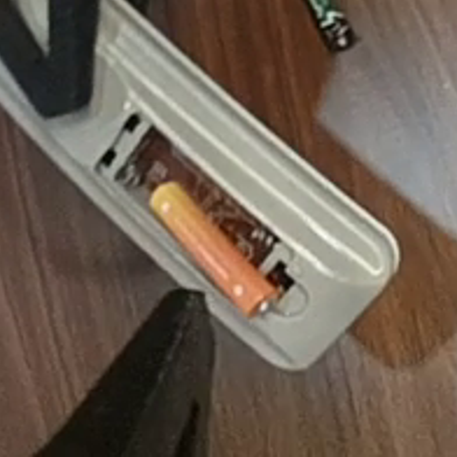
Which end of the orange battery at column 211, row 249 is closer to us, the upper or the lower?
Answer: The lower end.
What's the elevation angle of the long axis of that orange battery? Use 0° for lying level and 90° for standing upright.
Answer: 7 degrees.
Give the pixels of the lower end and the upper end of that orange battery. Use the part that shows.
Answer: column 264, row 309 and column 159, row 188
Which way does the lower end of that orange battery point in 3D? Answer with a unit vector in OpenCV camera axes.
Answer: x=0.64, y=0.74, z=-0.19
